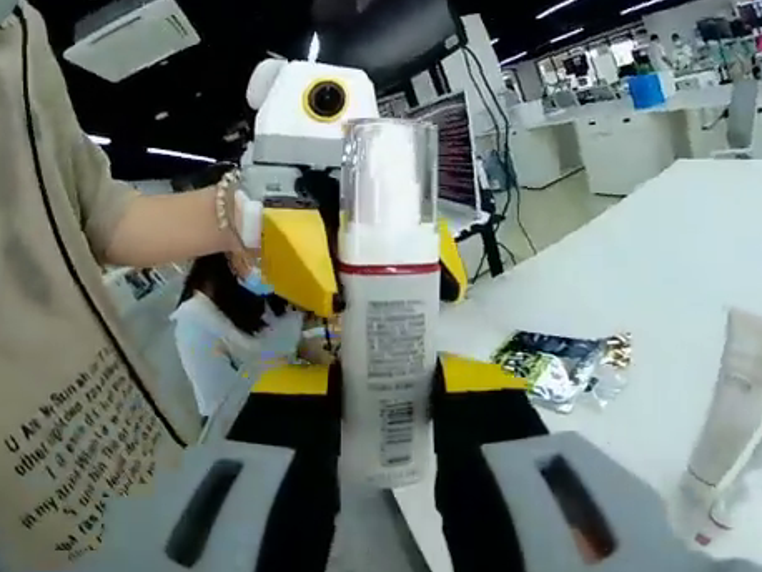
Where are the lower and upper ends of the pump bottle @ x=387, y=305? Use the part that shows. x=384, y=488 and x=391, y=119
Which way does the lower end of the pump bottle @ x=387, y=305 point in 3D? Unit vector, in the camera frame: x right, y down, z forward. (-0.02, 1.00, 0.08)
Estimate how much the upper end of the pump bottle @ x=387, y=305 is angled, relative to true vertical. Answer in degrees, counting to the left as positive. -23
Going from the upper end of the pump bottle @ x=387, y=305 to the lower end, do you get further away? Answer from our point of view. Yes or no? yes
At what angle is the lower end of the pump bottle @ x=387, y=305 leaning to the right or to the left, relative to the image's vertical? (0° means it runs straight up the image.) left by 1 degree
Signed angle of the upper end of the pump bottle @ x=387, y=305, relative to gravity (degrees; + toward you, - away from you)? -17
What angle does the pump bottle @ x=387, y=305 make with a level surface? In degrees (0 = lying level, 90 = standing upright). 62 degrees
